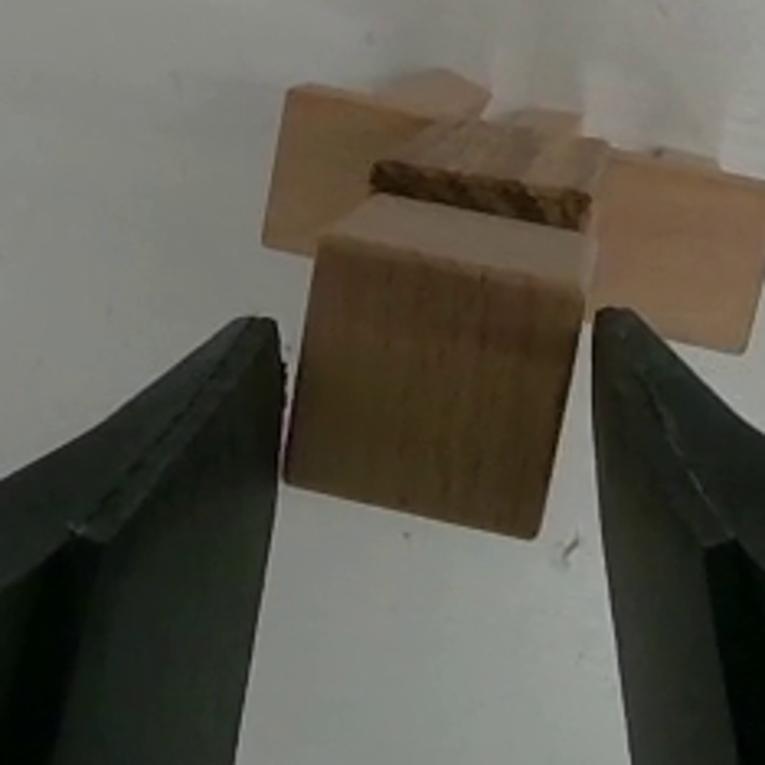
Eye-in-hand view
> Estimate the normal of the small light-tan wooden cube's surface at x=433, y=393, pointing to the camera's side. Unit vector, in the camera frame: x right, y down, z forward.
[-0.17, 0.34, -0.92]
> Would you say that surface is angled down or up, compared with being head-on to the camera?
down
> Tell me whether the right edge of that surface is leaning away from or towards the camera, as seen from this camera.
towards the camera
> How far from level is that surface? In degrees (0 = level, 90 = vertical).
3 deg
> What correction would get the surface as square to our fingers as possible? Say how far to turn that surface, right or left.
turn it 7 deg right
